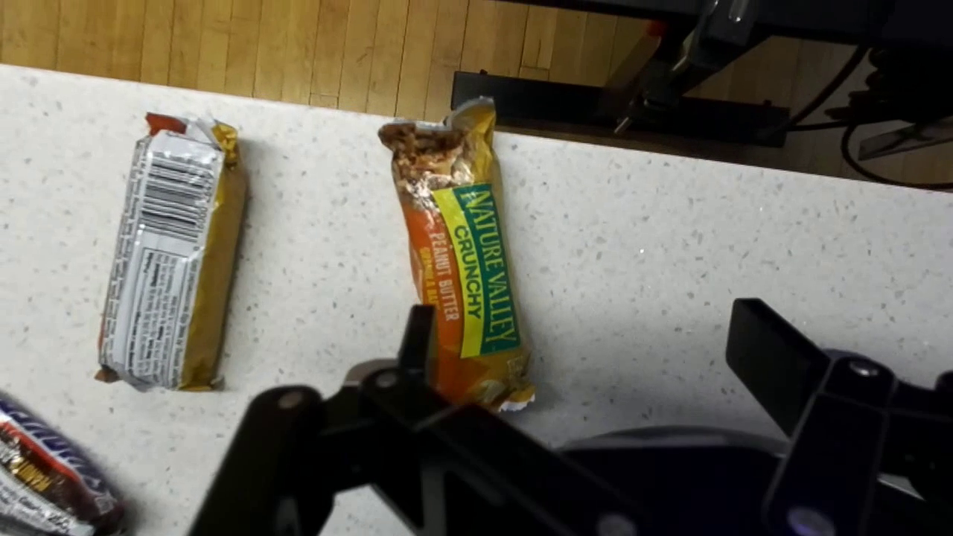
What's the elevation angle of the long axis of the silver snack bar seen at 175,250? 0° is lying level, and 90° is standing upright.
0°
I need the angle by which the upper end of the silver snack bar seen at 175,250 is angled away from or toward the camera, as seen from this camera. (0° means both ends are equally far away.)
10° toward the camera
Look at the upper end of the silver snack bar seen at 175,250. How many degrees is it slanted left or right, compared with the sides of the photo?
8° right
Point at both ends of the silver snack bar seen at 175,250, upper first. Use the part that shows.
193,112 and 156,391
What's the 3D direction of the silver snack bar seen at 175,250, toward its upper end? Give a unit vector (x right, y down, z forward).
[0.19, -0.98, -0.11]
